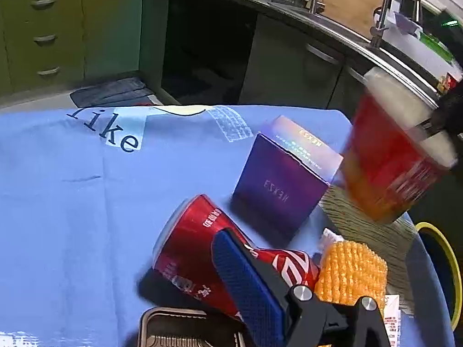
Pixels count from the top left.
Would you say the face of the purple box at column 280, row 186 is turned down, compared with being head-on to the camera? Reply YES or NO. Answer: YES
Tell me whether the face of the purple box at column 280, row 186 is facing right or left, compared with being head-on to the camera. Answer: Left
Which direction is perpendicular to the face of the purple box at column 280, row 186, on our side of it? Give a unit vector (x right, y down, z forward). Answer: [-0.56, 0.44, -0.70]
